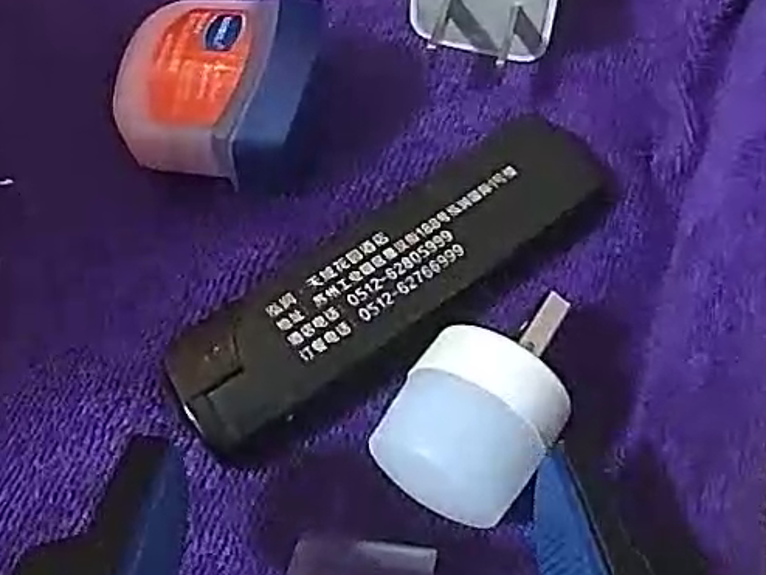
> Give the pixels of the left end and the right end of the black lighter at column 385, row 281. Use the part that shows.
column 185, row 421 and column 584, row 139
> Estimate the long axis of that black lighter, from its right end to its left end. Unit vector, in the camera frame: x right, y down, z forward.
x=-0.78, y=0.56, z=-0.28
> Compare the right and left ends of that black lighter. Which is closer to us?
left
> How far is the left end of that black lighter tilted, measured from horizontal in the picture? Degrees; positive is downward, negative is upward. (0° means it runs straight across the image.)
35
